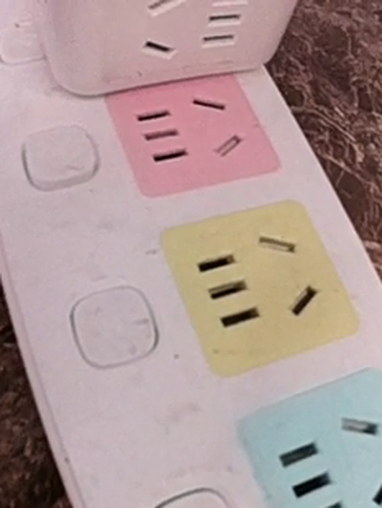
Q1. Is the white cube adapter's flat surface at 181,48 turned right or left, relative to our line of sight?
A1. Right

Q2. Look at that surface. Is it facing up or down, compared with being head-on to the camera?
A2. Down

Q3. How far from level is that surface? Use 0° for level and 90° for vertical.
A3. 87°

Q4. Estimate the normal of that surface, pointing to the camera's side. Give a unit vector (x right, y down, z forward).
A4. (0.35, 0.86, -0.37)

